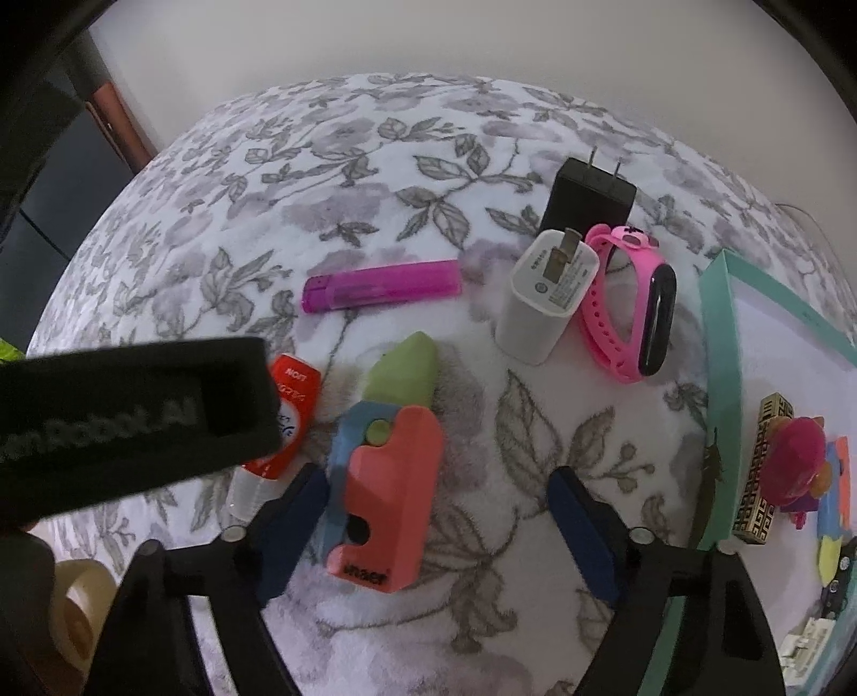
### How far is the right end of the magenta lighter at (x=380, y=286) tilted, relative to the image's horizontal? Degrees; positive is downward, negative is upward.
-7

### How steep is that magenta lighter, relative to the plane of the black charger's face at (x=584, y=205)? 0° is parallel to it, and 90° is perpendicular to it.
37 deg

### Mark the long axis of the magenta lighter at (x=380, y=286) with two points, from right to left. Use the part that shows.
(x=461, y=279) and (x=300, y=298)

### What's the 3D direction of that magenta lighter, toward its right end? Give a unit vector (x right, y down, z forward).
[1.00, -0.08, -0.05]

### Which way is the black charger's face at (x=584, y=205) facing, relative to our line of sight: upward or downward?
down

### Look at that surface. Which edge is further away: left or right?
the left edge

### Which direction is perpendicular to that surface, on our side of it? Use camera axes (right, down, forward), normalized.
[-0.57, 0.68, -0.46]

